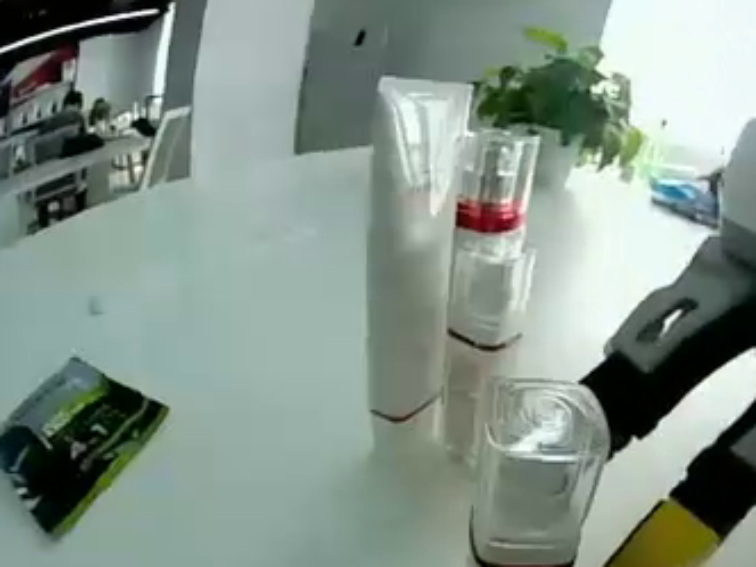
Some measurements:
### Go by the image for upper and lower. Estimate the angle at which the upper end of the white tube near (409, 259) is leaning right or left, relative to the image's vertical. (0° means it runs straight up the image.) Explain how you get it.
Ends: upper (428, 79); lower (409, 441)
Result: right by 3°

